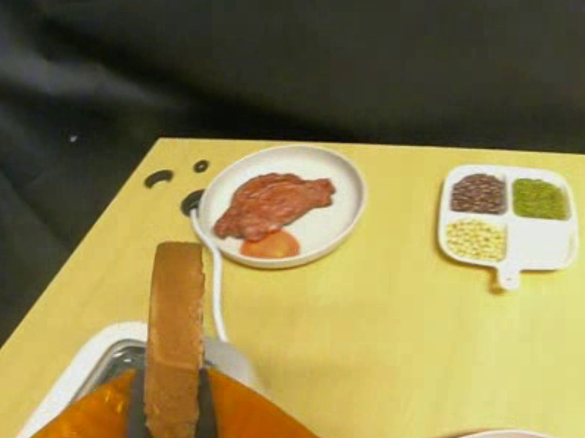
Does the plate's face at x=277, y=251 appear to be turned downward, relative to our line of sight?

Nope

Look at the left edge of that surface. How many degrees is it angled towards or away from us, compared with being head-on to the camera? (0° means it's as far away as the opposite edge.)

8° away from us

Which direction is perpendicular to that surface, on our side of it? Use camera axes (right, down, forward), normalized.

x=-0.09, y=-0.65, z=-0.76

